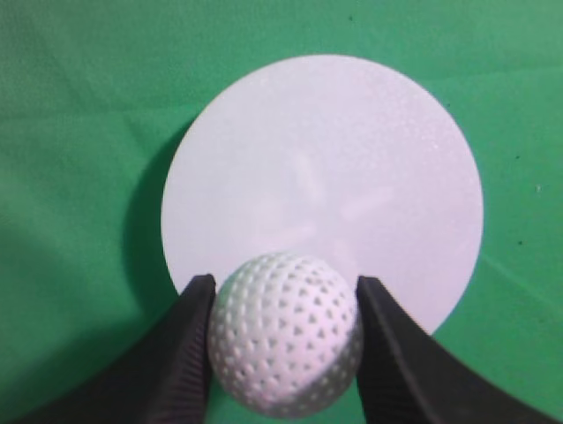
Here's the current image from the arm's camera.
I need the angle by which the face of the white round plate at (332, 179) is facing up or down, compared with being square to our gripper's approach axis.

up by 16°

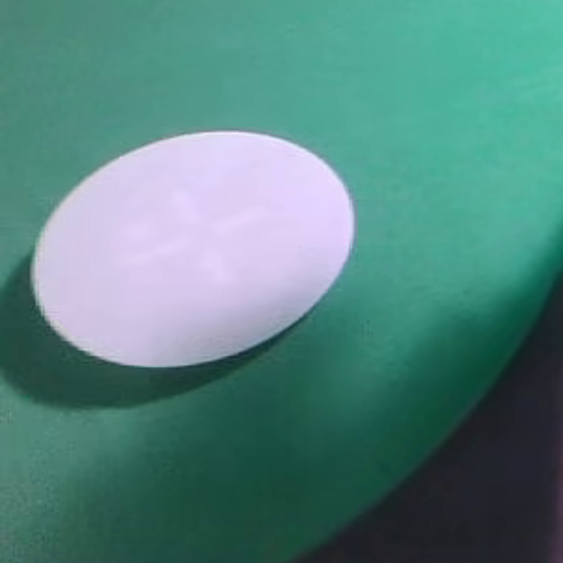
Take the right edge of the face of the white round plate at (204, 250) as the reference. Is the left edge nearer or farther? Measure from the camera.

farther

